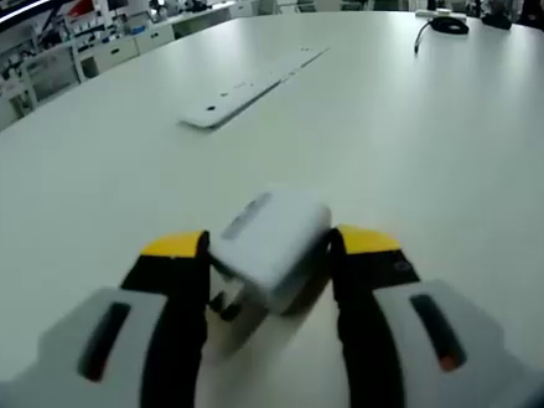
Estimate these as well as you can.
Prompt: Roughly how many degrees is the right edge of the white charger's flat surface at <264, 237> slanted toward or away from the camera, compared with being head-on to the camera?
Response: Toward by 12°.

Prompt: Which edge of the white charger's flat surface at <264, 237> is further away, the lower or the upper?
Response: Upper.

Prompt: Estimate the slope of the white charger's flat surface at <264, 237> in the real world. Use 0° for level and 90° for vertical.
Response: 0°.

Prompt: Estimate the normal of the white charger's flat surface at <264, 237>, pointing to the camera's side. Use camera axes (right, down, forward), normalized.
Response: x=-0.16, y=-0.66, z=-0.74

